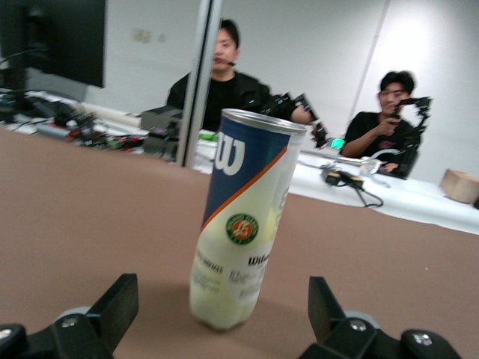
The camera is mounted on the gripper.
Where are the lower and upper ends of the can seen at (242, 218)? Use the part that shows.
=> (213, 328) and (268, 116)
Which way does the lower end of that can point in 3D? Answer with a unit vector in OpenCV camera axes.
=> [-0.22, 0.92, 0.32]
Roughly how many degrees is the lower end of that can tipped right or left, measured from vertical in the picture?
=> 14° left
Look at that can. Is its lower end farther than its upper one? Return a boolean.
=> true
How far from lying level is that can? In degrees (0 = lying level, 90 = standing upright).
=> 89°
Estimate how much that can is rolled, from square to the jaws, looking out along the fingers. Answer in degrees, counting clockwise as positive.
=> 15
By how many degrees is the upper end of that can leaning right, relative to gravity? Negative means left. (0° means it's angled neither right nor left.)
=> 0
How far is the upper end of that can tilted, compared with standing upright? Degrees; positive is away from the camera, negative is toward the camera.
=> -1
